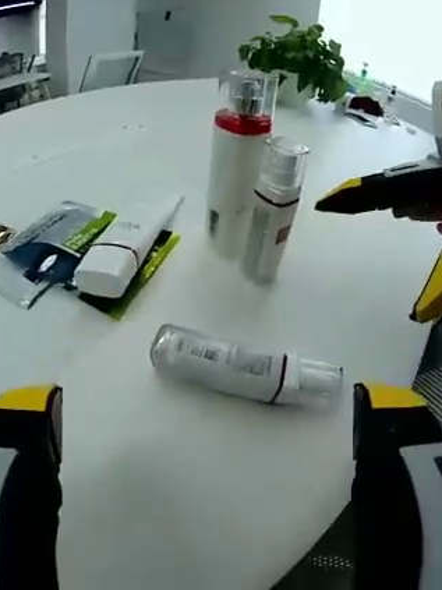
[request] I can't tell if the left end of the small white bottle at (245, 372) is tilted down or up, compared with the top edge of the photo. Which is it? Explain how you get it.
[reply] Ends: left (151, 347); right (341, 389)
Result: Up.
